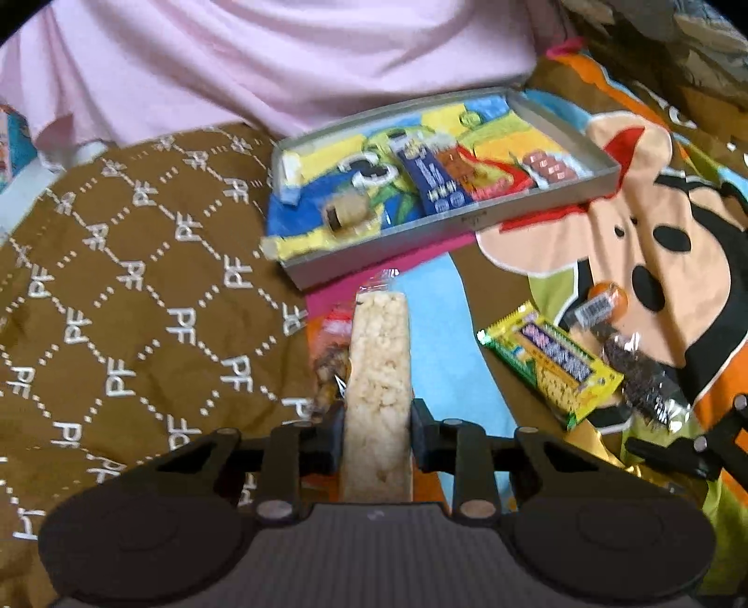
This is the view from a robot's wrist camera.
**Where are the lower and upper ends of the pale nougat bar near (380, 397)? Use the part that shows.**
(375, 503) and (383, 291)

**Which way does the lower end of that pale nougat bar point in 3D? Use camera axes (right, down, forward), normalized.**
x=-0.04, y=0.67, z=-0.74

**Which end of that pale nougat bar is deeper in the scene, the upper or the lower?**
the upper end

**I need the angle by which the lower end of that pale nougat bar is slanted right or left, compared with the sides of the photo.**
left by 2°

